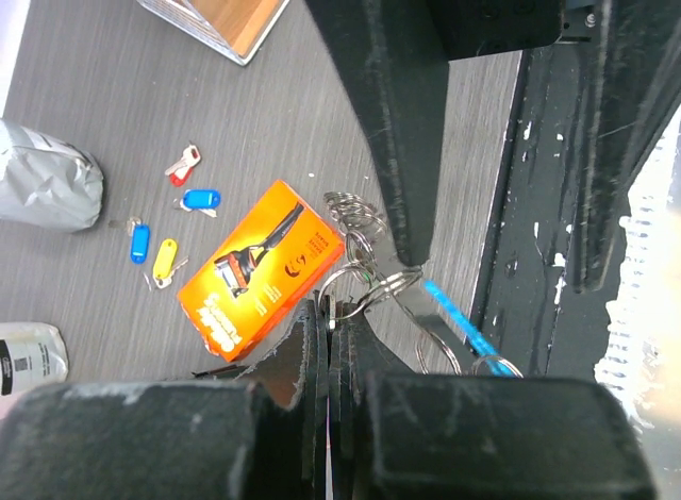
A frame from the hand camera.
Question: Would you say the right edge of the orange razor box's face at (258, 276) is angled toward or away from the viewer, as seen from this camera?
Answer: Toward

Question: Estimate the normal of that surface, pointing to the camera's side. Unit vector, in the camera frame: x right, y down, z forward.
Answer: x=-0.32, y=-0.14, z=-0.94

